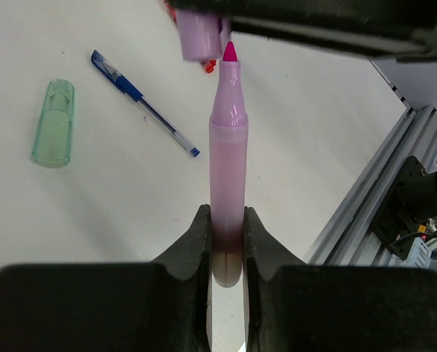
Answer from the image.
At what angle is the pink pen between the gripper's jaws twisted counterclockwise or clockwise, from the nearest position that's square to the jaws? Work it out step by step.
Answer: Ends: upper (229, 42); lower (228, 286)
Axis, lower to upper (right, down, forward): [-0.01, -0.92, -0.40]
Fingers: [0.05, -0.75, 0.65]
Result: 0°
